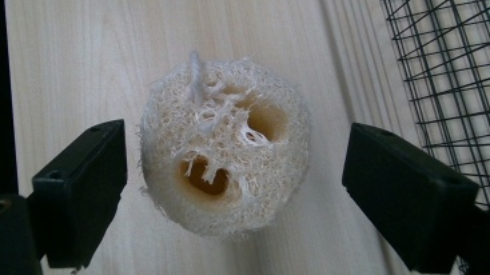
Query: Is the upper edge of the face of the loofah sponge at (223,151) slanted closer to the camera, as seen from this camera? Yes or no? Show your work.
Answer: Normal (right, down, forward): [0.18, 0.12, -0.98]
Result: Yes.
